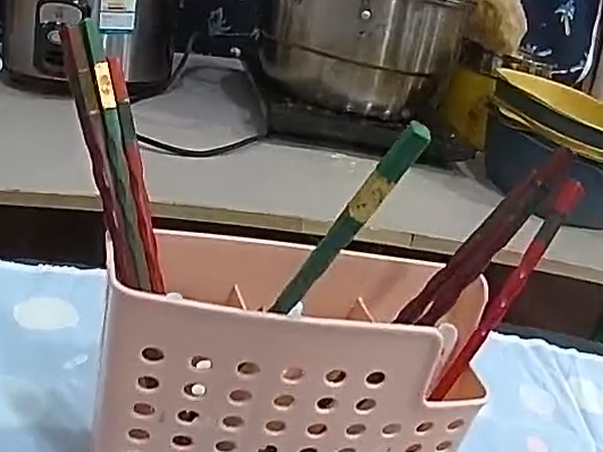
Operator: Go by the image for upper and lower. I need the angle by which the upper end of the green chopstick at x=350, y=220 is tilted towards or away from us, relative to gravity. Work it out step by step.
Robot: Ends: upper x=424, y=126; lower x=275, y=315
Axis, lower to upper (right, down, forward): x=0.47, y=-0.64, z=-0.60
Up: x=0.23, y=-0.88, z=-0.42
Result: 13° towards us
